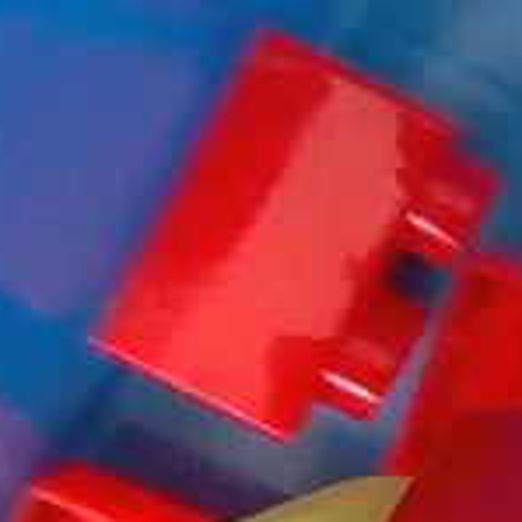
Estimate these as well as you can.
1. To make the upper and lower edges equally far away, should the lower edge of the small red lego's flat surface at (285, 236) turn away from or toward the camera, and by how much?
Turn it toward the camera by 3 deg.
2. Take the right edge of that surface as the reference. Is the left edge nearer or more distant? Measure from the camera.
More distant.
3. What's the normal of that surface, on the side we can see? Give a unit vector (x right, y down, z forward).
(-0.17, 0.07, -0.98)
